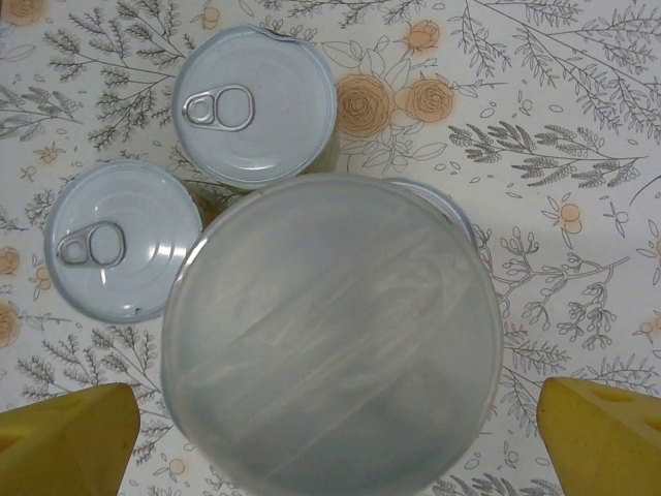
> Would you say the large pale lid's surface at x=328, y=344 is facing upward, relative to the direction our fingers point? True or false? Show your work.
Normal (right, down, forward): (-0.04, -0.10, -0.99)
Fingers: (0.00, -0.42, 0.91)
Result: true
